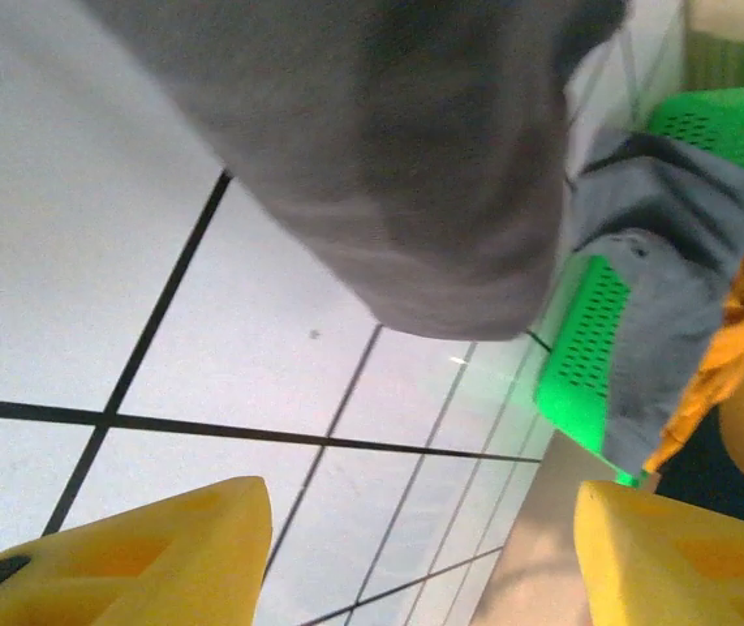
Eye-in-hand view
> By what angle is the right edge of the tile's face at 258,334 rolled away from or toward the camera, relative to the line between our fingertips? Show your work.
Normal (right, down, forward): [0.74, 0.33, -0.58]
Line between the fingertips: [1.00, 0.00, -0.09]
Result: Away by 52 deg.
